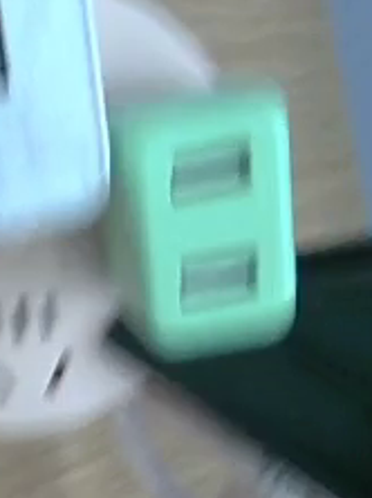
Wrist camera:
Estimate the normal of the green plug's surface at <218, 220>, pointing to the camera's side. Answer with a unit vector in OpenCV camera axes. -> [0.28, 0.16, -0.95]
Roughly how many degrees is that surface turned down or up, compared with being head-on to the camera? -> down by 8°
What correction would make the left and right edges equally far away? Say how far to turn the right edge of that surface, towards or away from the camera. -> turn it towards the camera by 18°
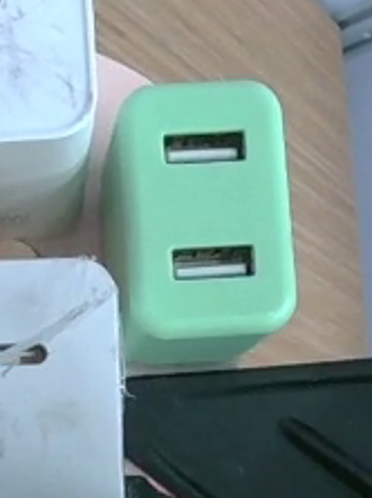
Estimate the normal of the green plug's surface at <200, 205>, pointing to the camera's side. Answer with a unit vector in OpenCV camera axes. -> [0.17, -0.21, -0.96]
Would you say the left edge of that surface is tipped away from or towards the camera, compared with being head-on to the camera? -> towards
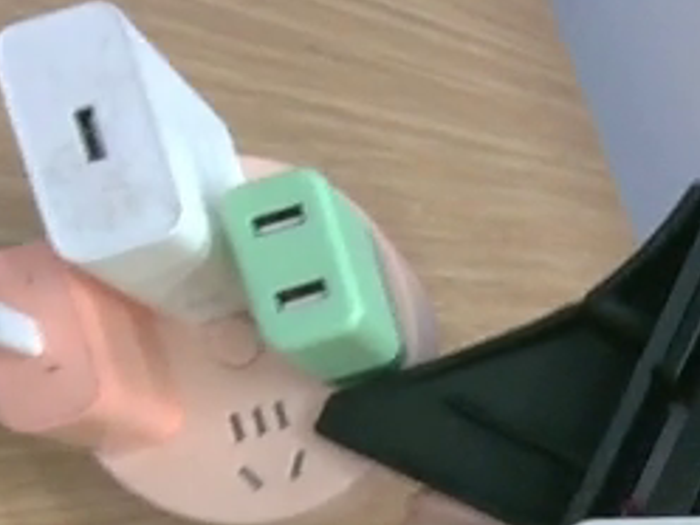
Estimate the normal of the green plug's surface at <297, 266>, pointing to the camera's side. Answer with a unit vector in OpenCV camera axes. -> [-0.31, -0.22, -0.93]
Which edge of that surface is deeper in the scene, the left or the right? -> left
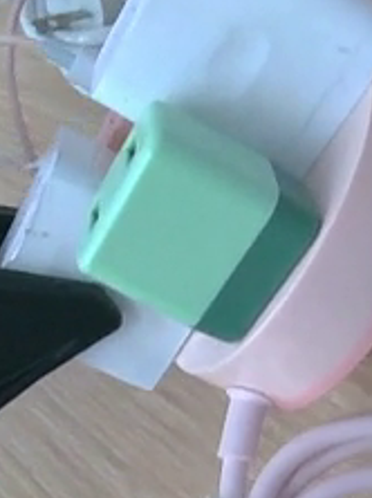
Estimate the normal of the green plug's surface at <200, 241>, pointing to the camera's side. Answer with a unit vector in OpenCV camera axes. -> [0.05, 0.44, -0.89]
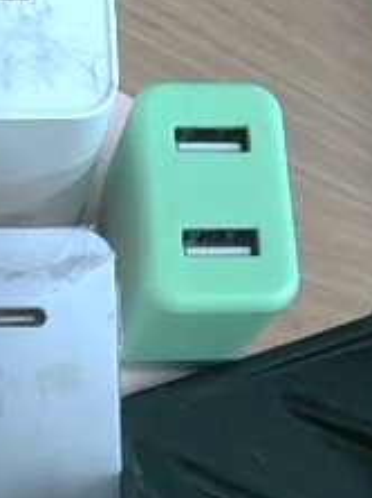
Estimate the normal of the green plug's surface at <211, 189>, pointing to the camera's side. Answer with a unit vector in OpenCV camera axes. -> [0.20, -0.29, -0.94]
